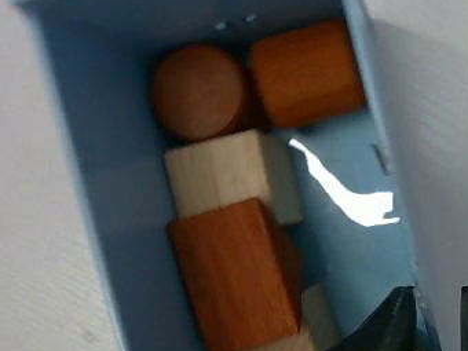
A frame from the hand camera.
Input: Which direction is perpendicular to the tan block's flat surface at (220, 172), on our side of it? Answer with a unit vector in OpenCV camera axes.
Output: x=-0.35, y=-0.03, z=-0.94
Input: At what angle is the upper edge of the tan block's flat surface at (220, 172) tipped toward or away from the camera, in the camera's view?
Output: away from the camera by 2°
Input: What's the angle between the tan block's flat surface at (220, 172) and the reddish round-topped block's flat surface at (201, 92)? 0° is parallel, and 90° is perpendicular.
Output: 2°
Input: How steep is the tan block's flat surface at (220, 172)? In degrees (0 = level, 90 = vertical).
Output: 0°
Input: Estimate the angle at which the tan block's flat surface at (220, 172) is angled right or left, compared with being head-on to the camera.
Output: left by 22°
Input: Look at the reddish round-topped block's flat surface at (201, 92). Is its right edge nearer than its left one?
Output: yes
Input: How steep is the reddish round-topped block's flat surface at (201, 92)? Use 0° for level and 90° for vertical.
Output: 2°
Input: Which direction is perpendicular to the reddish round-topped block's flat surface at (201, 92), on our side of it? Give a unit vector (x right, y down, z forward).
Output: x=-0.32, y=-0.05, z=-0.95
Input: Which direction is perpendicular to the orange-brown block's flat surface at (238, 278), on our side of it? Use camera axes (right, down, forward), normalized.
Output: x=-0.35, y=-0.03, z=-0.94
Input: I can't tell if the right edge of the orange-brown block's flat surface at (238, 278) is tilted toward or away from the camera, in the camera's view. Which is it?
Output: toward the camera
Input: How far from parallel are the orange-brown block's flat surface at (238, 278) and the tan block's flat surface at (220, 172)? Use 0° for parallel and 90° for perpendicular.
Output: 0°
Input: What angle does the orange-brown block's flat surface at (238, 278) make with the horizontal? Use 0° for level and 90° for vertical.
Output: 0°
